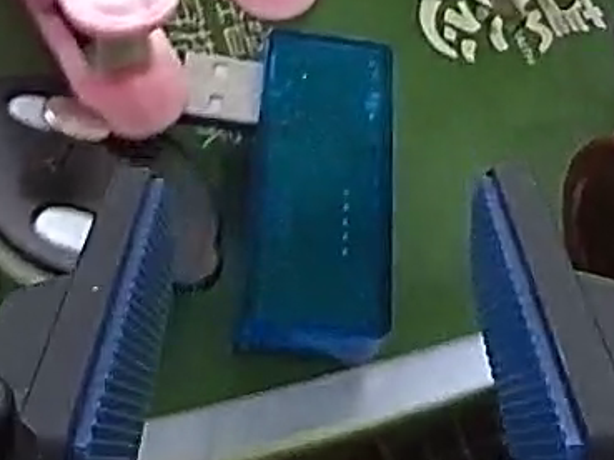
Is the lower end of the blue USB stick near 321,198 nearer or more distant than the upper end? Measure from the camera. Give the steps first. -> Ends: lower 318,363; upper 325,32
Axis, upper to lower (right, down, forward): (-0.03, 0.92, -0.40)
Result: nearer
